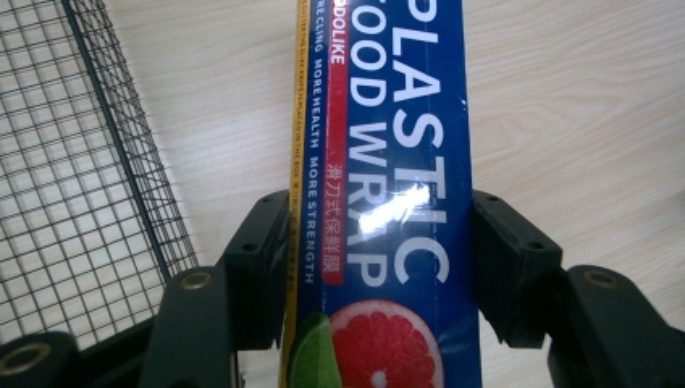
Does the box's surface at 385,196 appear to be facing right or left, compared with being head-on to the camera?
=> right
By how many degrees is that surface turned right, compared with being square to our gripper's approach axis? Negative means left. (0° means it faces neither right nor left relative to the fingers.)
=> 11
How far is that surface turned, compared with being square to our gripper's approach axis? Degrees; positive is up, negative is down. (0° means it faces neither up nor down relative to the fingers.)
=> 31
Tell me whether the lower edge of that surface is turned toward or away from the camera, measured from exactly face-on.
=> toward
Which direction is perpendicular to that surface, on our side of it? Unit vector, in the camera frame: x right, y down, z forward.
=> (0.17, -0.24, -0.96)
